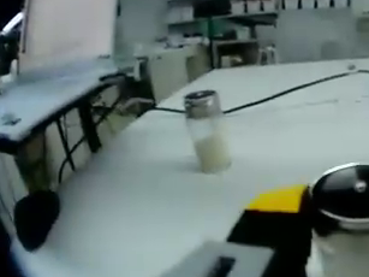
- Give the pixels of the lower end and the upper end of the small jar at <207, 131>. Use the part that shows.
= <218, 171> and <199, 90>
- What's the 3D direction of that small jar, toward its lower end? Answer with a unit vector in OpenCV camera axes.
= [0.23, 0.91, 0.35]
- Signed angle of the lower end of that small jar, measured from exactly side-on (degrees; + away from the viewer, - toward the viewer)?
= 21
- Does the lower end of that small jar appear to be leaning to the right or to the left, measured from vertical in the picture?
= Right
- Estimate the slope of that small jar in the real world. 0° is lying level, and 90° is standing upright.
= 89°
